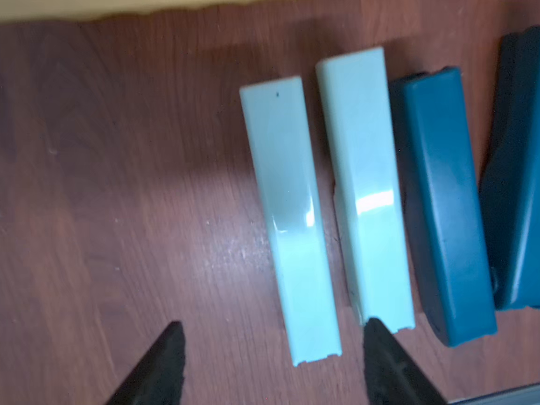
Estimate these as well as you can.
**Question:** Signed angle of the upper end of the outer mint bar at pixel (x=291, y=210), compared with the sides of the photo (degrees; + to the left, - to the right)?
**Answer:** 10

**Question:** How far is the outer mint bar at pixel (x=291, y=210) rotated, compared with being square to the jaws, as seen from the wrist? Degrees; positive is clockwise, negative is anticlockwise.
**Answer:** -11

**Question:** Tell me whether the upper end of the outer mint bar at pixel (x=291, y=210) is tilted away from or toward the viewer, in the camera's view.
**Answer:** Toward.

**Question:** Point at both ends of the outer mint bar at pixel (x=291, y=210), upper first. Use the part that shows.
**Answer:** (x=268, y=82) and (x=319, y=361)

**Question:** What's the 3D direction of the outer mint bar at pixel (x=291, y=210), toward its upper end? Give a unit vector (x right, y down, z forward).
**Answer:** (-0.20, -0.91, -0.36)

